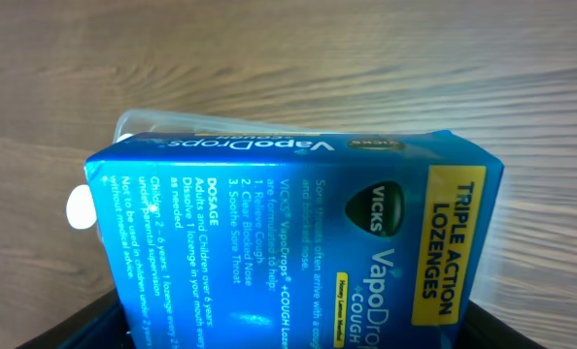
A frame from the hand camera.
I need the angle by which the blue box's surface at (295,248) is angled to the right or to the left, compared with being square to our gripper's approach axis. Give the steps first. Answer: Normal (right, down, forward): x=-0.06, y=0.32, z=-0.95
Fingers: x=-0.01, y=-0.42, z=0.91
Result: to the left by 4 deg
